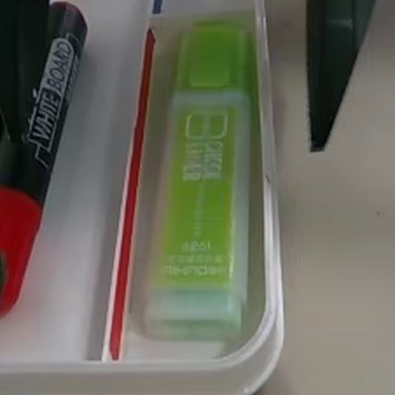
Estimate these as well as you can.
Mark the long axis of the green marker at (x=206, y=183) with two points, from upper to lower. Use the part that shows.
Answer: (x=221, y=22) and (x=191, y=339)
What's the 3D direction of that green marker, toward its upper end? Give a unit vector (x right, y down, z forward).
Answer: x=0.08, y=-0.75, z=0.66
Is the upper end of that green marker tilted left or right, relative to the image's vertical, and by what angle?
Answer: 5° right
